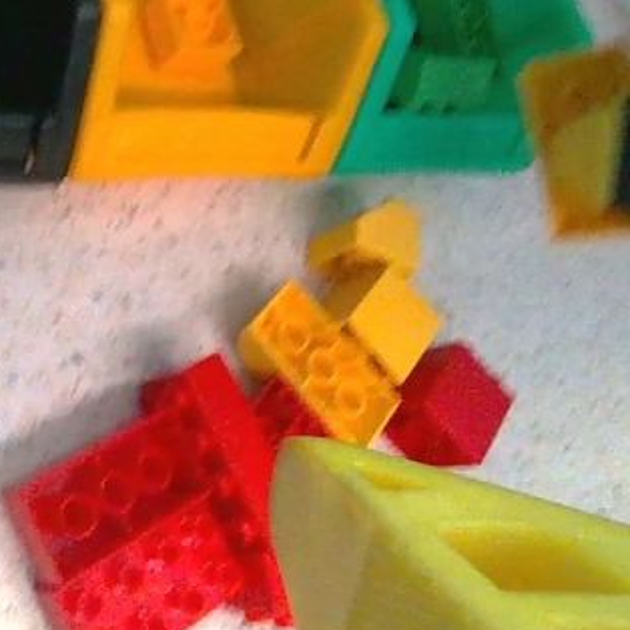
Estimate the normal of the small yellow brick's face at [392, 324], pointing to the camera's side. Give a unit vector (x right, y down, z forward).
[0.58, -0.23, -0.78]

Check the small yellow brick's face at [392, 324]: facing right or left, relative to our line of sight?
Right

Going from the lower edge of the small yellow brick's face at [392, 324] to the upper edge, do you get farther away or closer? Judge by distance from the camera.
Farther away

